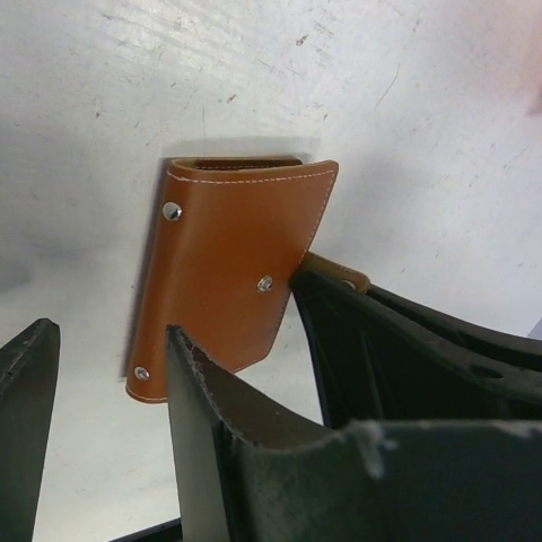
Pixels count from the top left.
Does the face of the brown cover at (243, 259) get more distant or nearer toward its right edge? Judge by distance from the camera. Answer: more distant
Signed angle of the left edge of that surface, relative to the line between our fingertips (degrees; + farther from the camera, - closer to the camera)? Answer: -27
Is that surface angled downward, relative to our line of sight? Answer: yes
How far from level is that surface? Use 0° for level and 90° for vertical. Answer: 5°
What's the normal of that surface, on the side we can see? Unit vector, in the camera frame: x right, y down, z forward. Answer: [0.62, 0.54, -0.57]
